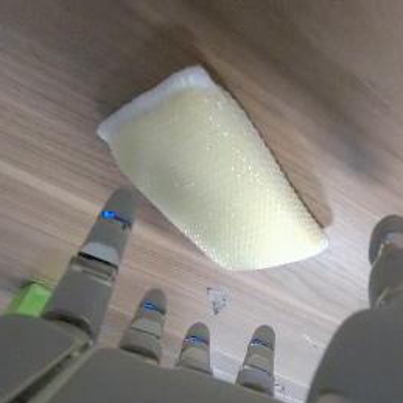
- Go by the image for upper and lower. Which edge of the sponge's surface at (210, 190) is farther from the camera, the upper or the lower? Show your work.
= Normal (right, down, forward): [-0.31, 0.68, -0.66]
Result: Lower
